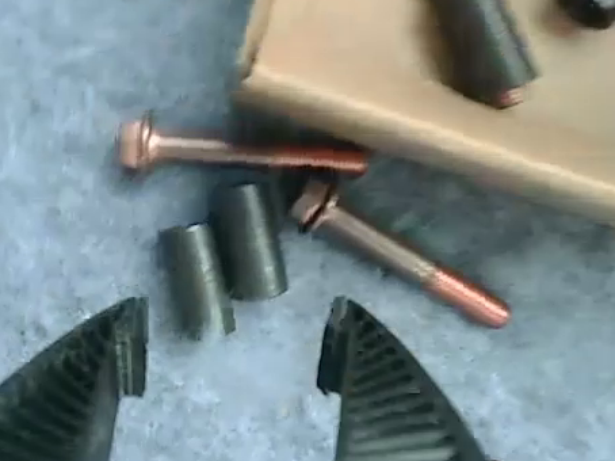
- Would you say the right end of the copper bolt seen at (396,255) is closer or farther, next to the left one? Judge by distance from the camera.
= Farther
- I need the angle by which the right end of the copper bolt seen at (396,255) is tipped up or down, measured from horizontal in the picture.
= Down by 31 degrees
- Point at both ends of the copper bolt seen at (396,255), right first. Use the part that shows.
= (507,322) and (299,196)
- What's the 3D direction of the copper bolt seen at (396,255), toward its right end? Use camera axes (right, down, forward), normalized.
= x=0.83, y=0.51, z=0.23
